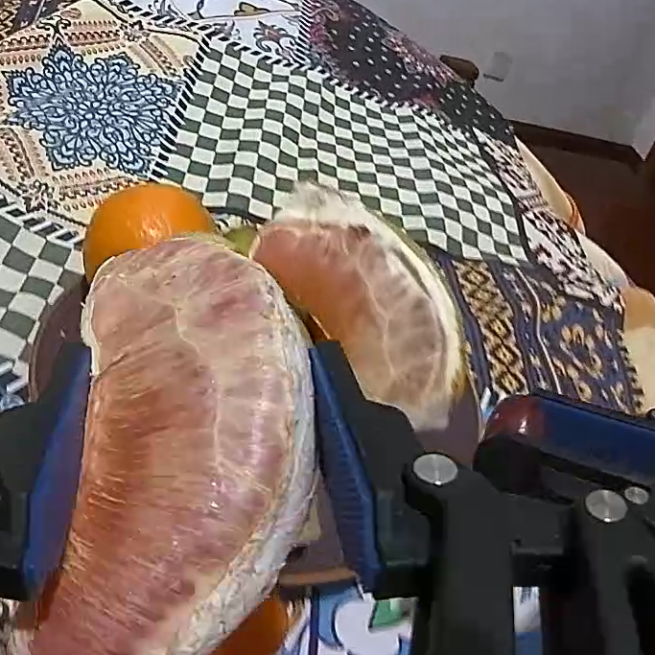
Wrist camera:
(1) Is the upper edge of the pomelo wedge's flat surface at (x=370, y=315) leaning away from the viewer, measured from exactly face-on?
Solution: Yes
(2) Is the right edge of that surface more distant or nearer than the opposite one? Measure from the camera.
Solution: Nearer
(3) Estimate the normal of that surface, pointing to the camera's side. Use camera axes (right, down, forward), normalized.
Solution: (-0.39, -0.18, -0.90)
